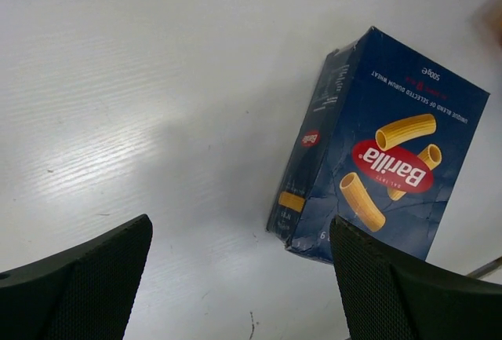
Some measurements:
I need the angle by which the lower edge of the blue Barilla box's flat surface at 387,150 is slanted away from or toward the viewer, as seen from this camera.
Away by 3°.
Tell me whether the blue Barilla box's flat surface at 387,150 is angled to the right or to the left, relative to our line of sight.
Right.
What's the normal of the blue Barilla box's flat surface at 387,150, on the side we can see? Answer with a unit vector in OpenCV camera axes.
(0.22, 0.09, -0.97)
